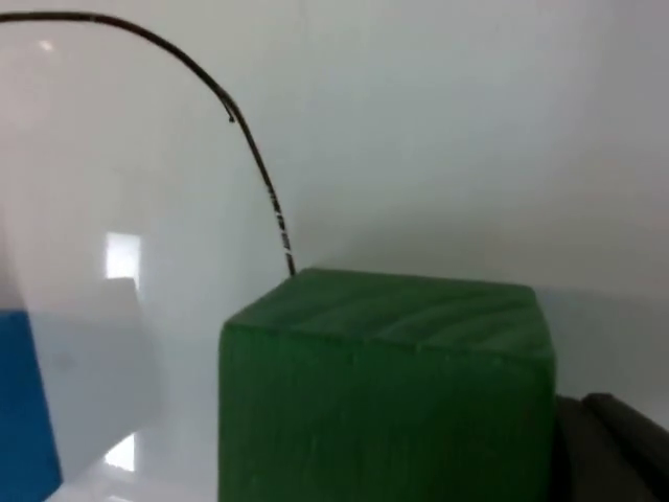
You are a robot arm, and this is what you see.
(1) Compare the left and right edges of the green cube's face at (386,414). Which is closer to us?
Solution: The right edge.
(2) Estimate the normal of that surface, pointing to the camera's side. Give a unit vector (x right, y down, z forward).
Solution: (-0.26, 0.01, -0.97)
